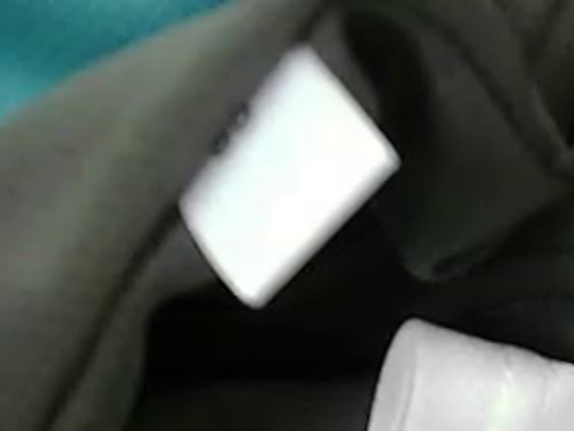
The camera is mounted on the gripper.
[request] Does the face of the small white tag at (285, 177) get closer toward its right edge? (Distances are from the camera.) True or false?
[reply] true
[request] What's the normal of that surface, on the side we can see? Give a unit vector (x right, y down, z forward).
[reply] (-0.39, -0.34, -0.86)
